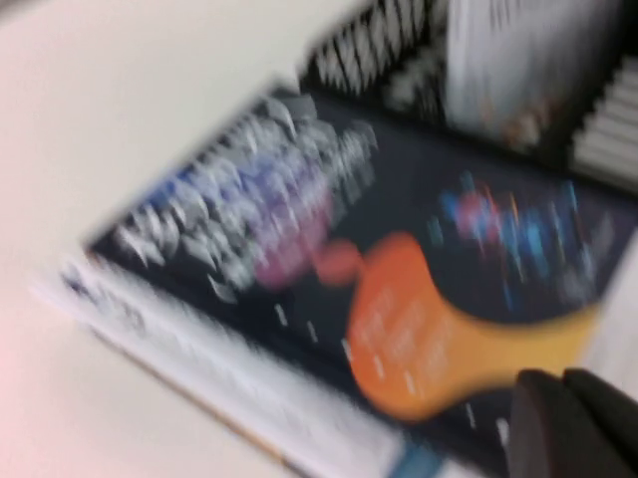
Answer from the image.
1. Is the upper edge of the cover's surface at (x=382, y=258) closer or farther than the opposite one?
Farther
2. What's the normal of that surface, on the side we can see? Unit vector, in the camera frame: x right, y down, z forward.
(-0.06, -0.63, -0.77)
